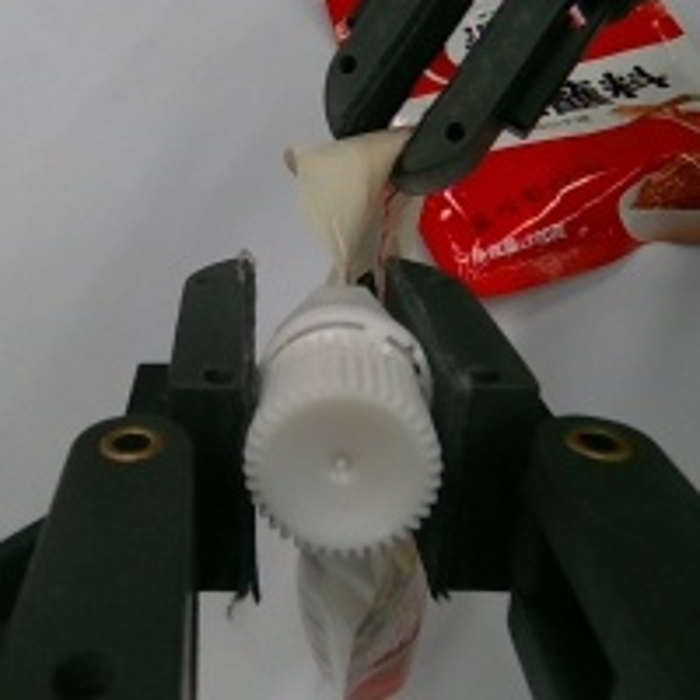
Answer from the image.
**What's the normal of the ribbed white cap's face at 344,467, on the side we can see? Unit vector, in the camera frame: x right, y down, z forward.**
[0.11, 0.25, -0.96]

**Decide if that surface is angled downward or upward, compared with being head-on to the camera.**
Downward.

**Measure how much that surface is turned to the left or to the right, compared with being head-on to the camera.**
To the right by 6°.

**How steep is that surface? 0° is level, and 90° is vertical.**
44°.

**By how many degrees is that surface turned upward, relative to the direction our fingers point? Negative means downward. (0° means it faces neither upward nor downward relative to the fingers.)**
9

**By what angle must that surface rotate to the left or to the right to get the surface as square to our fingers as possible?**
Turn it to the right by 2°.

